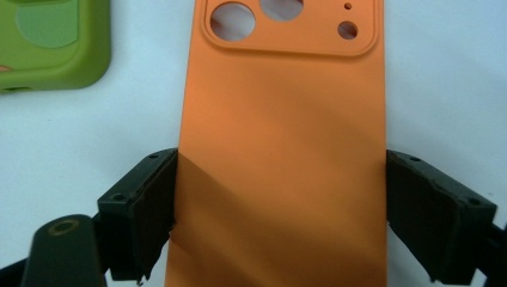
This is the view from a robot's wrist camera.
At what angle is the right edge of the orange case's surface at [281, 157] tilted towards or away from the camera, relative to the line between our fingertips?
2 degrees towards
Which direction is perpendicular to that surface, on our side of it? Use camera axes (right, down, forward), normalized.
(-0.02, -0.13, -0.99)
